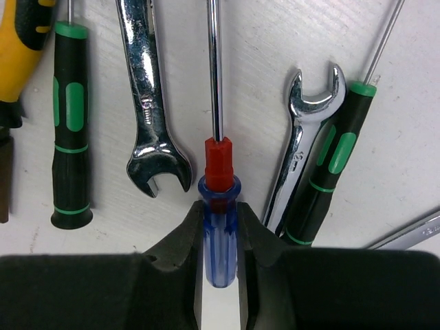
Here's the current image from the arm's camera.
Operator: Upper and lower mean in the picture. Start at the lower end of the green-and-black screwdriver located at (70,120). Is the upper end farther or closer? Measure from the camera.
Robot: Closer.
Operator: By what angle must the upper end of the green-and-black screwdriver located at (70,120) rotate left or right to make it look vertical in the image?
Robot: 0°.
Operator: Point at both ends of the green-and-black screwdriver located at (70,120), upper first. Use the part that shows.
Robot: (71,0) and (69,229)
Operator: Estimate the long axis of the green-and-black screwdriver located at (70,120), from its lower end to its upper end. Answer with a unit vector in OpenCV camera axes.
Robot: (0.27, -0.84, -0.46)
